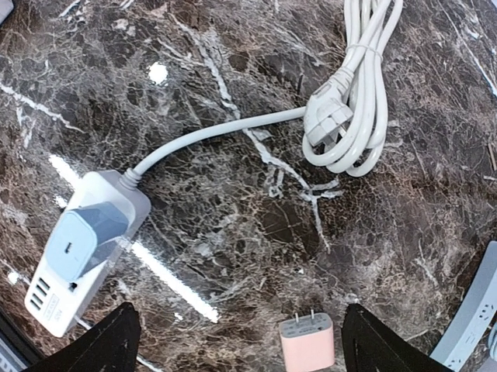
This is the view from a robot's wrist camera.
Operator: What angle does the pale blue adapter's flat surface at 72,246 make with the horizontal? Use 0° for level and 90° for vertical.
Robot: 2°.
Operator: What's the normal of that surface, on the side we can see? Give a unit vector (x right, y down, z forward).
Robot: x=0.02, y=0.04, z=-1.00
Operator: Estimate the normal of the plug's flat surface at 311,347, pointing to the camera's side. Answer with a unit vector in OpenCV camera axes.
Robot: x=0.02, y=0.06, z=-1.00
